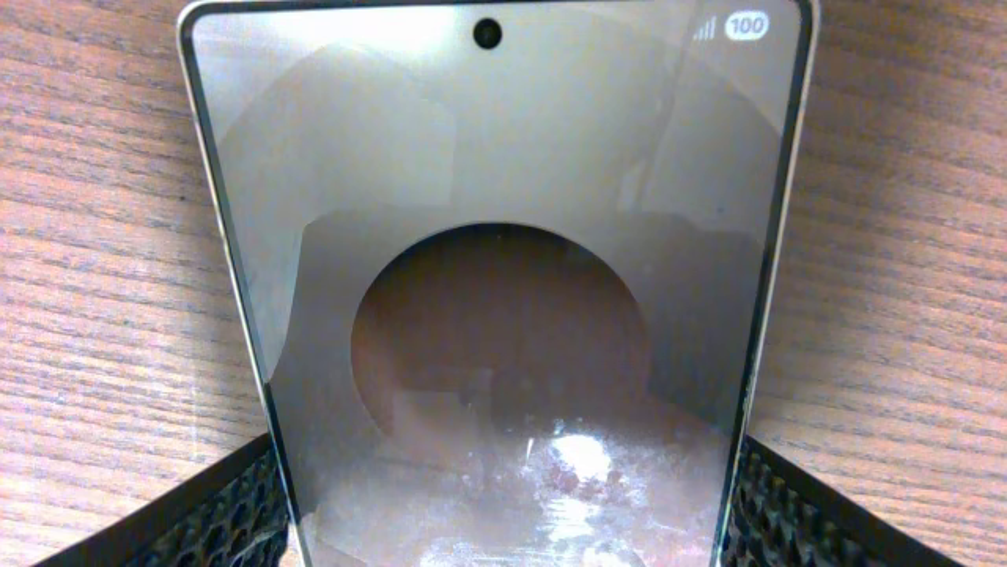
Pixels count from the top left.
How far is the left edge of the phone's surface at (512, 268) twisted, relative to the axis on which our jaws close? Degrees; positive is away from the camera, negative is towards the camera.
1
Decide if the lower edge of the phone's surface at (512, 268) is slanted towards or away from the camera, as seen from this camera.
Away.
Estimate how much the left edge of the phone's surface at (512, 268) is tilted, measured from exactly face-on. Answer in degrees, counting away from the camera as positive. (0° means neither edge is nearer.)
1
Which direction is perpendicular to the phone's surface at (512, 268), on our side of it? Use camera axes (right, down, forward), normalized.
[-0.03, 0.33, -0.94]
